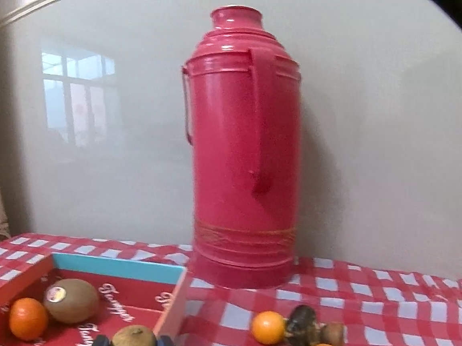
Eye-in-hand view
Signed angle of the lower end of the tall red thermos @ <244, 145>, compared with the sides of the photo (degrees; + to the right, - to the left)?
2
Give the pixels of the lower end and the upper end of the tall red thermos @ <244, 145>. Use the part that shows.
<240, 289> and <229, 5>
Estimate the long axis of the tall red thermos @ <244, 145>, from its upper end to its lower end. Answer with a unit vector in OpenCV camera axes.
[0.00, 0.99, 0.13]
